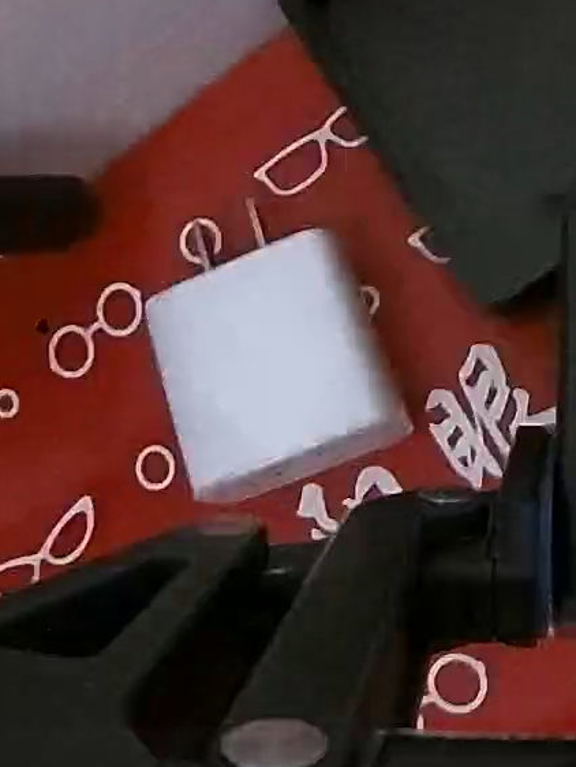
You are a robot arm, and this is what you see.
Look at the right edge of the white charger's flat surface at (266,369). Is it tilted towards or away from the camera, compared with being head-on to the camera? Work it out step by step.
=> Normal (right, down, forward): [-0.39, -0.11, -0.91]
Result: towards
